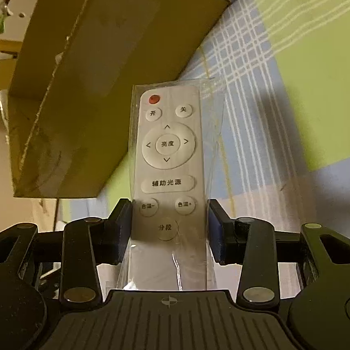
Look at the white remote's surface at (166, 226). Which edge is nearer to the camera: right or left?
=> right
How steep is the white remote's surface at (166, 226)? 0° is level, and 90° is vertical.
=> 43 deg
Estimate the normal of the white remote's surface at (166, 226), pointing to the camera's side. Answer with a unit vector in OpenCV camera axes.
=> (-0.13, -0.25, -0.96)
